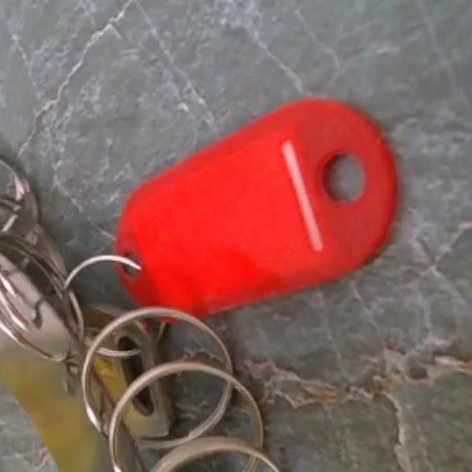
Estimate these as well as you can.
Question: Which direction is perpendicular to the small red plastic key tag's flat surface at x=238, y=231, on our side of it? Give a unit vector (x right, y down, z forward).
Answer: x=-0.62, y=0.13, z=-0.77

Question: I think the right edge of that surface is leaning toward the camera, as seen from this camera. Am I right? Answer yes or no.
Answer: Yes

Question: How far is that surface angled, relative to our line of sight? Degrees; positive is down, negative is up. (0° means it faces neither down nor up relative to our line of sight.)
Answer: 9

